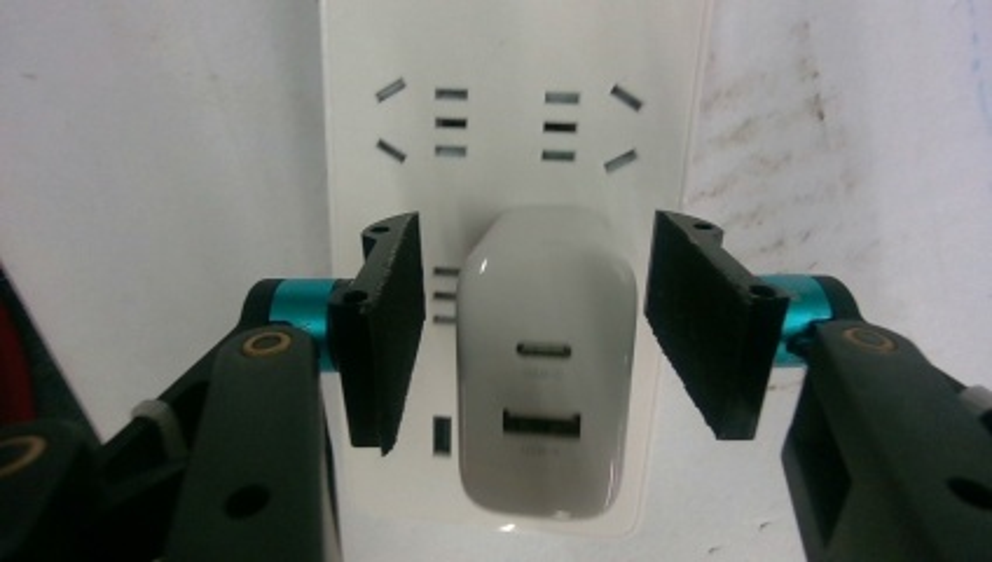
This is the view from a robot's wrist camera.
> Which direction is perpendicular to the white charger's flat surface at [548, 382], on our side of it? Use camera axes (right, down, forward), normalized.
[-0.06, 0.29, -0.96]
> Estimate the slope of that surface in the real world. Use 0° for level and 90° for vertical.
2°
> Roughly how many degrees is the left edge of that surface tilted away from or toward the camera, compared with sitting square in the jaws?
away by 4°
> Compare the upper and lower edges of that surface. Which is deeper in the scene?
lower
